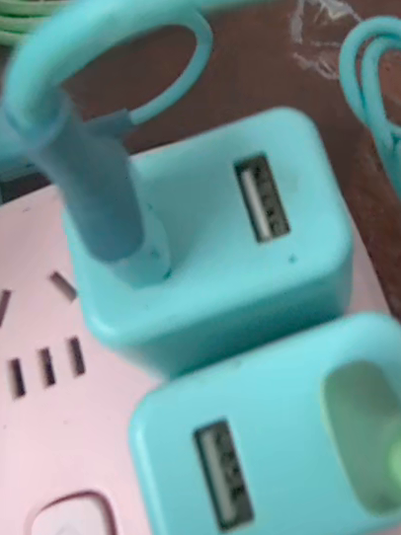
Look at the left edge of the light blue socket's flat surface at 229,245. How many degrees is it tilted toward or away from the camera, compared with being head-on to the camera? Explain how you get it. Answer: Normal (right, down, forward): [-0.16, -0.19, -0.97]
Result: 7 degrees away from the camera
